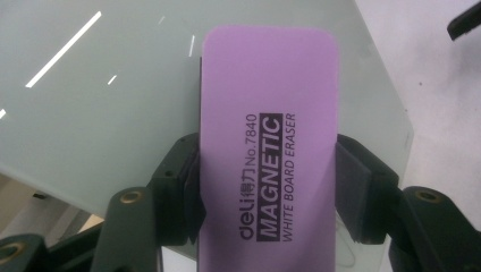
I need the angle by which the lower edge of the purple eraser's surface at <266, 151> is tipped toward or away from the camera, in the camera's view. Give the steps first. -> Normal (right, down, forward): (0.06, -0.06, -1.00)
Result: 0°
